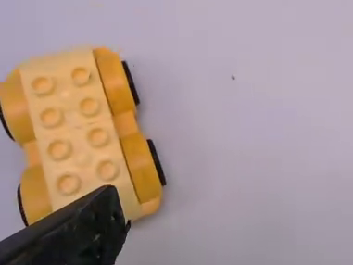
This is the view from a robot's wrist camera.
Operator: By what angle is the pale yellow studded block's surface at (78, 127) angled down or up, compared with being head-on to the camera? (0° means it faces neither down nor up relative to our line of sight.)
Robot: 14 deg up
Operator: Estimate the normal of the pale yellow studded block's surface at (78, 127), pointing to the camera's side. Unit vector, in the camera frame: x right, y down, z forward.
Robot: x=0.05, y=-0.22, z=-0.97
